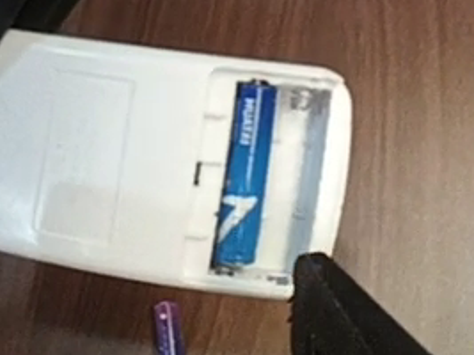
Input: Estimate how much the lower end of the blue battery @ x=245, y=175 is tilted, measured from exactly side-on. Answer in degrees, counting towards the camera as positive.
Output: -6
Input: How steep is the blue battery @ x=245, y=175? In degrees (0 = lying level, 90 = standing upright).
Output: 21°
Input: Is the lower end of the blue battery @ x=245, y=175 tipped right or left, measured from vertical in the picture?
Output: left
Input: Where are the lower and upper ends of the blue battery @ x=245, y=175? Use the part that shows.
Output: x=231, y=269 and x=257, y=82
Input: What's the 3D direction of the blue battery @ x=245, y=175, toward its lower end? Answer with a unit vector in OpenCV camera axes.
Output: x=-0.13, y=0.99, z=0.11
